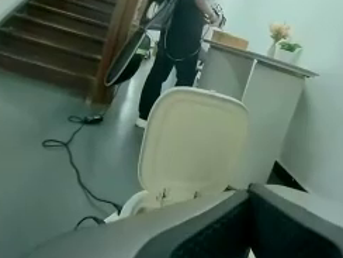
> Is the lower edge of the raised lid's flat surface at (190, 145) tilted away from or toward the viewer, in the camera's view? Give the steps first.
Normal (right, down, forward): (0.00, 0.42, -0.91)
Result: Away from the viewer
